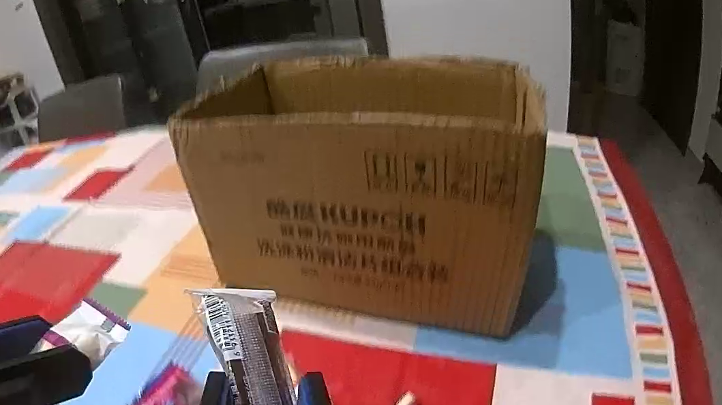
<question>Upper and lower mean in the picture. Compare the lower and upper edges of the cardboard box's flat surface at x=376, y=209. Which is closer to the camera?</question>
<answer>upper</answer>
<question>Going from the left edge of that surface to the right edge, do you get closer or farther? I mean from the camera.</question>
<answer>closer</answer>
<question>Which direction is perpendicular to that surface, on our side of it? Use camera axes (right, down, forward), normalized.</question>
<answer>x=-0.29, y=0.54, z=-0.79</answer>
